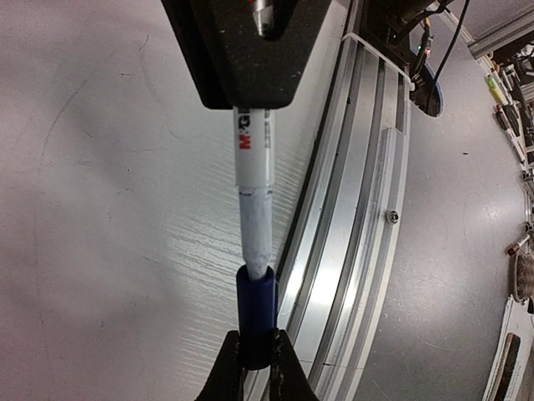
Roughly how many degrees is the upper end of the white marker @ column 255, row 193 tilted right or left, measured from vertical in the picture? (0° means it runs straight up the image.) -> left by 2°
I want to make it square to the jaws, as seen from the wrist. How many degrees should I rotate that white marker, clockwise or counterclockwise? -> turn it clockwise by 1°
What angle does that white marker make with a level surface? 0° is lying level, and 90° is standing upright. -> 25°
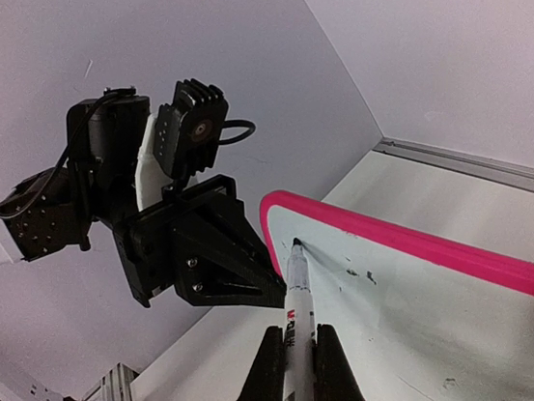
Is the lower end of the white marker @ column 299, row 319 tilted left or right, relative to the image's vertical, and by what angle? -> right by 1°
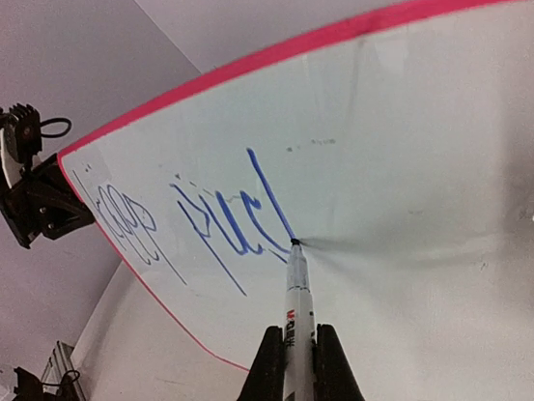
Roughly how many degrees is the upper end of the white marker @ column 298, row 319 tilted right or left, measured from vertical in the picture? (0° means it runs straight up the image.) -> left by 2°
